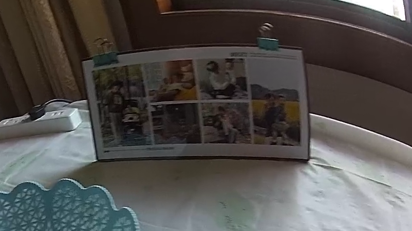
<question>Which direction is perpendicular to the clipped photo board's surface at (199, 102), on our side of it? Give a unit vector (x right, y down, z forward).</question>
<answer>x=0.02, y=0.06, z=-1.00</answer>
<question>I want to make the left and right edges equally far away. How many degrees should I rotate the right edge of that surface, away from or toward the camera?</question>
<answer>0°</answer>
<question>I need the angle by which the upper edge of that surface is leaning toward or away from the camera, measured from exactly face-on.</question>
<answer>1° toward</answer>
